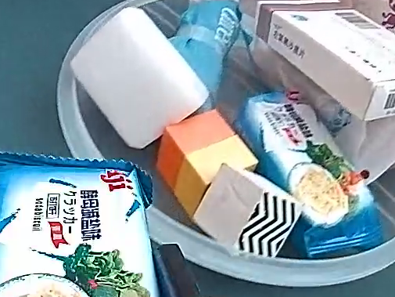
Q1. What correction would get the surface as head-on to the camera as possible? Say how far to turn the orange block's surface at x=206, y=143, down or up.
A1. Turn it 41° down

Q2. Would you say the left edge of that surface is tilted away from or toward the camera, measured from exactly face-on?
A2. Toward

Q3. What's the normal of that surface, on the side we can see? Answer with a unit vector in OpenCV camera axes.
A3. (0.19, -0.63, -0.75)

